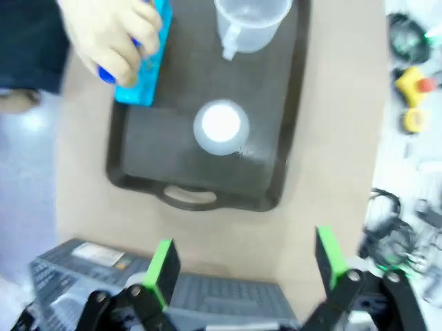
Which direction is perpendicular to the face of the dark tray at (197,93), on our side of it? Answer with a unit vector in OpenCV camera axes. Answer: (0.00, 0.13, -0.99)
